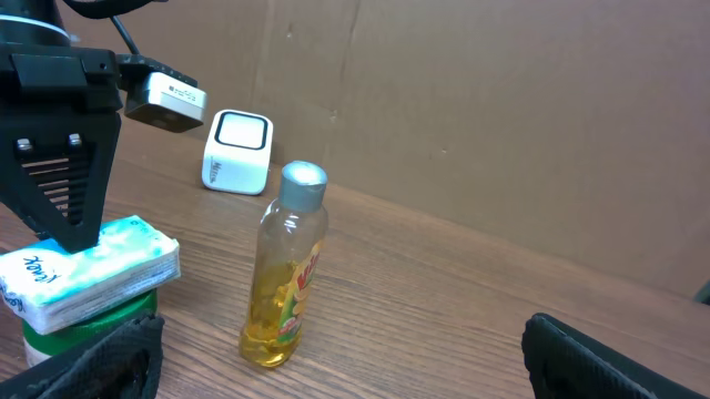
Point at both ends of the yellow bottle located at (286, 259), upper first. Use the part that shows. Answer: (307, 162) and (263, 366)
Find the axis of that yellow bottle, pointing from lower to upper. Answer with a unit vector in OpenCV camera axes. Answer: x=0.25, y=-0.91, z=-0.33
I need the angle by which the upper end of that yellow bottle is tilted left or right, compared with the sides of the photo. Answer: Right by 12 degrees
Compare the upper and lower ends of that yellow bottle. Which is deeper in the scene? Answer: Lower
